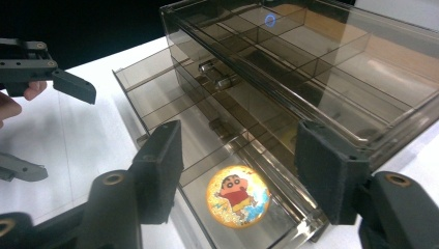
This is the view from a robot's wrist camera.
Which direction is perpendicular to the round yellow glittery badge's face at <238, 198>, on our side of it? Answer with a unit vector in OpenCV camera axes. (-0.13, -0.62, -0.77)
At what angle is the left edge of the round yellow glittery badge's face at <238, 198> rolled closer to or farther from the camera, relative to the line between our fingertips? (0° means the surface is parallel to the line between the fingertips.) Farther by 8°
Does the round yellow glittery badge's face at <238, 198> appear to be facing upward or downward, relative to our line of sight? Up
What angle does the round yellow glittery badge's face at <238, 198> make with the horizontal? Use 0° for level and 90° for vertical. 3°
